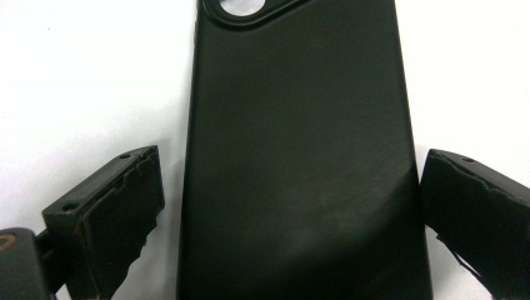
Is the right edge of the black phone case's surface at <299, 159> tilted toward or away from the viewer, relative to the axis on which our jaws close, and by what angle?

3° toward the viewer

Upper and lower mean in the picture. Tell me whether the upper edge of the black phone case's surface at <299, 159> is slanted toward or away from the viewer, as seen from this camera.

away from the viewer

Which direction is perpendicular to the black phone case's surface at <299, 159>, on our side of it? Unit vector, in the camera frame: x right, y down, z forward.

x=-0.06, y=-0.19, z=-0.98

